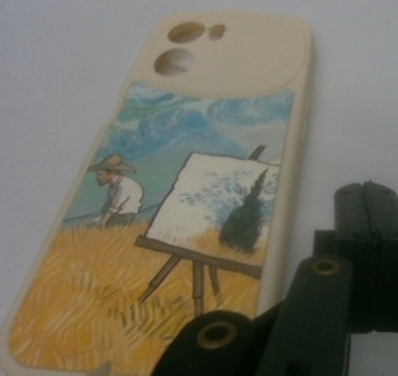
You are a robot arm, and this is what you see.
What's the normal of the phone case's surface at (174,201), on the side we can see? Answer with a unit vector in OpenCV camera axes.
[-0.33, -0.47, -0.82]

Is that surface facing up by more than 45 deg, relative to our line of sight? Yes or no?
No

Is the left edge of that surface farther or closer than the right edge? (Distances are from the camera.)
Farther

